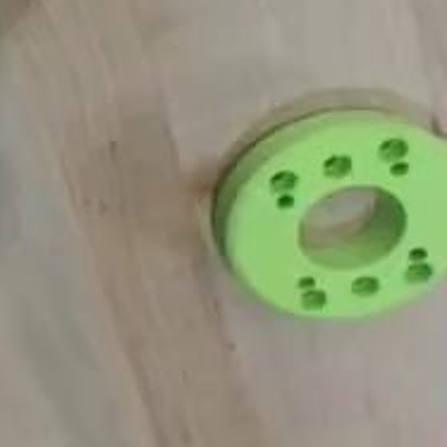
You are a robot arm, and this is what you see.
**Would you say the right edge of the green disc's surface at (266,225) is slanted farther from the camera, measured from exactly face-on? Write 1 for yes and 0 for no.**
1

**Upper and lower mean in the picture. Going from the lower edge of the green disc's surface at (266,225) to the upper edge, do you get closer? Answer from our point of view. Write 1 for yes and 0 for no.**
1

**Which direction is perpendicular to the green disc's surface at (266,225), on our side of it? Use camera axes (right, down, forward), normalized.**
(0.32, 0.43, -0.85)

